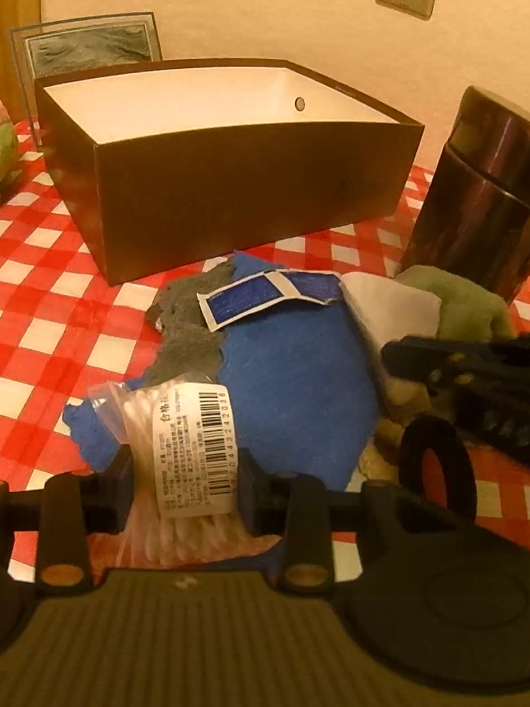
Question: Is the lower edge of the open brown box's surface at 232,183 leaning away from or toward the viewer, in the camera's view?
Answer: away

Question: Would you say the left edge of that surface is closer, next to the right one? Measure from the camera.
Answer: yes

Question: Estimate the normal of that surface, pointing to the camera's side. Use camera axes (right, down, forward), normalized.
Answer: (0.54, 0.72, -0.44)

